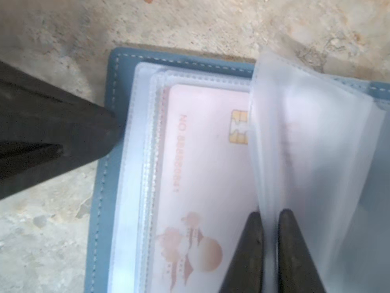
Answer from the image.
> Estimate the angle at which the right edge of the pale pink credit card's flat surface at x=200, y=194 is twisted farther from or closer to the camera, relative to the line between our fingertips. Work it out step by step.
Normal (right, down, forward): x=-0.27, y=0.26, z=-0.93
Line between the fingertips: x=0.97, y=0.03, z=-0.24
Result: 2° closer
